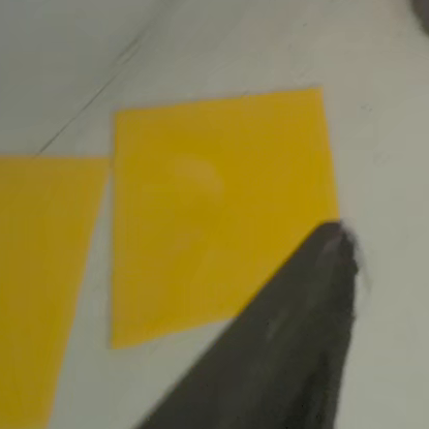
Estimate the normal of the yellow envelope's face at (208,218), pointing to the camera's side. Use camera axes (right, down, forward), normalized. (0.12, -0.34, -0.93)
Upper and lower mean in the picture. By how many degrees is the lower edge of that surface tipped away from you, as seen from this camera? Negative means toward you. -20
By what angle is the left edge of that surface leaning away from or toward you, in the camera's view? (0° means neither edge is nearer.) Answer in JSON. {"direction": "toward", "degrees": 7}
